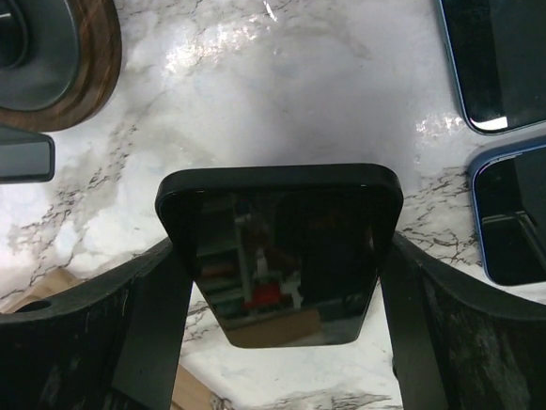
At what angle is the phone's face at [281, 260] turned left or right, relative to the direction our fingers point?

1° right

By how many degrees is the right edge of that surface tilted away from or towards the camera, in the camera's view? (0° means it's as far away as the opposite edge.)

2° towards the camera

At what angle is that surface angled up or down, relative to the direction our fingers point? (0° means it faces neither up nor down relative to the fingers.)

2° down

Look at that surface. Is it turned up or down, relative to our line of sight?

down

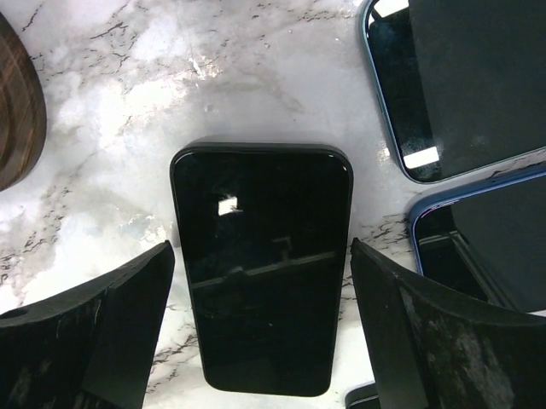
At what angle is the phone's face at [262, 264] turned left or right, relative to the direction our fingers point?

4° left

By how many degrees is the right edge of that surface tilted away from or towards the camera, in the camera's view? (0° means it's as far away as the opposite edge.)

7° towards the camera

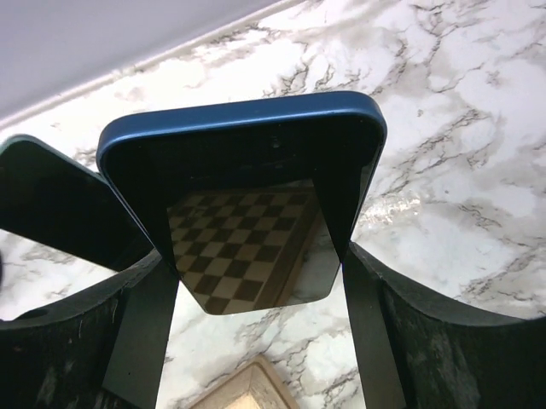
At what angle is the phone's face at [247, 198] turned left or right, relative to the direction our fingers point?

7° right

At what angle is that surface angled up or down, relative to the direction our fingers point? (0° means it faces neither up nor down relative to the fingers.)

7° down

